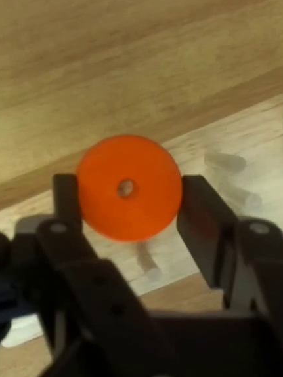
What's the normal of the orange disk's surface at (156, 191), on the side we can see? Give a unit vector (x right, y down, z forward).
[0.11, -0.01, -0.99]
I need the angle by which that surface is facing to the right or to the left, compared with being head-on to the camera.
right by 8°
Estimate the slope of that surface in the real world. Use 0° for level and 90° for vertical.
9°
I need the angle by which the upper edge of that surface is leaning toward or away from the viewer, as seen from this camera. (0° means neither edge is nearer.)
0°
